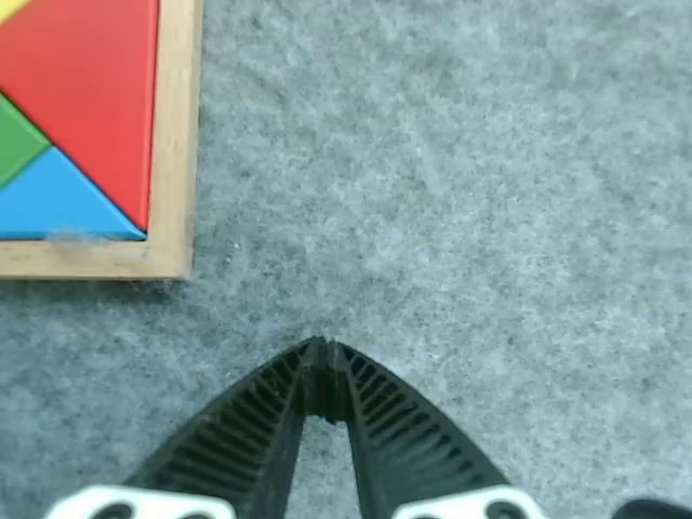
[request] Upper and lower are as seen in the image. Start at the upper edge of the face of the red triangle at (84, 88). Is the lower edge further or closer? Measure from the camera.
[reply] closer
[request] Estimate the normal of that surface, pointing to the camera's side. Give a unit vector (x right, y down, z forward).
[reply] x=0.09, y=-0.14, z=-0.99
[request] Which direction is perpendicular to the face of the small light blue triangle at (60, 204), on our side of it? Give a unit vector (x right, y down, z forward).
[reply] x=0.06, y=-0.11, z=-0.99
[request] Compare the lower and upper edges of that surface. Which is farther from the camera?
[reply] the upper edge
